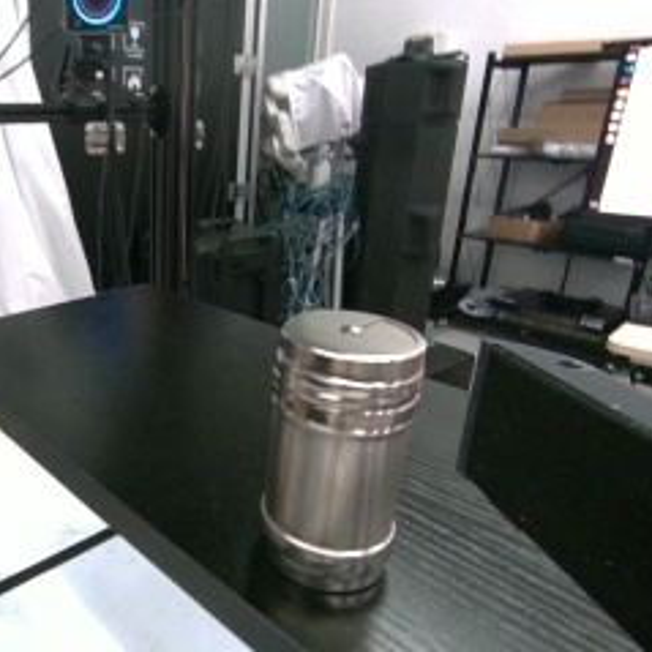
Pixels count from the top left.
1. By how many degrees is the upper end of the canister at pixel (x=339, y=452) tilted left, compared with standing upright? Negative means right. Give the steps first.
Ends: upper (x=354, y=310); lower (x=322, y=604)
Axis, lower to upper (right, down, forward): x=0.08, y=-0.95, z=-0.29
Up: x=0.09, y=-0.93, z=-0.34
Result: 1
